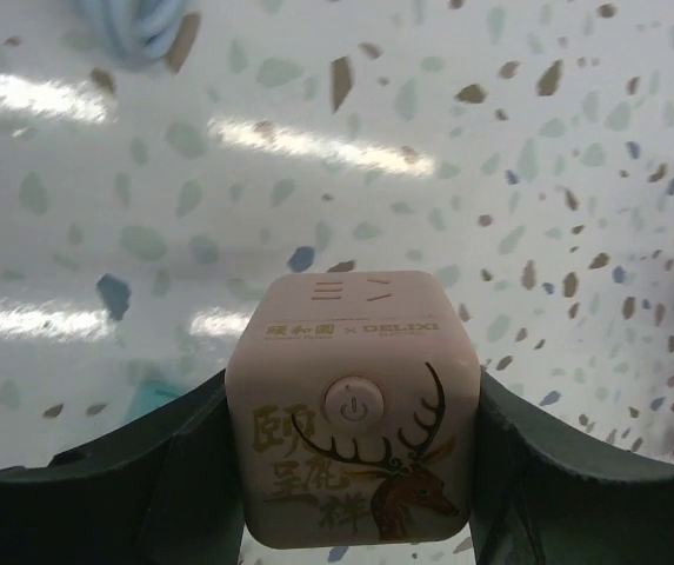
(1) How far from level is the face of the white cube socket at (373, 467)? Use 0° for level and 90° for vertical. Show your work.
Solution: Normal (right, down, forward): [-0.02, 0.27, -0.96]
Up: [0.32, 0.23, -0.92]
Result: 20°.
